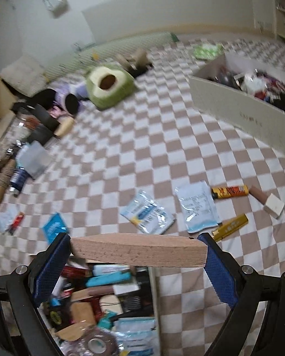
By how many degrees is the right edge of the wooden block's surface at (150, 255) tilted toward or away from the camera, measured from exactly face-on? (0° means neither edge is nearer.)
3 degrees toward.
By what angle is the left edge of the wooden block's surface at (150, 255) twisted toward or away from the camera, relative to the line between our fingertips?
8 degrees away.
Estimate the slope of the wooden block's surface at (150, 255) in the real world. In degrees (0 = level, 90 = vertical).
32 degrees.
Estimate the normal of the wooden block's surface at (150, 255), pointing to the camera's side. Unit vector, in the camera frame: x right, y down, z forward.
(-0.09, -0.02, -1.00)
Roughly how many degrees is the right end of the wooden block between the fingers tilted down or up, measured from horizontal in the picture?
3 degrees down.
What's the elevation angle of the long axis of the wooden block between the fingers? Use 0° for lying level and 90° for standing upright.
11 degrees.
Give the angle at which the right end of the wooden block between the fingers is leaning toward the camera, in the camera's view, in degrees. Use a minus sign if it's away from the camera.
5
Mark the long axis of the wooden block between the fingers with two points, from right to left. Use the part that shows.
(206, 250) and (70, 244)
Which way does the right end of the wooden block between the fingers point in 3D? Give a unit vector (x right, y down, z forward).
(1.00, 0.01, -0.07)
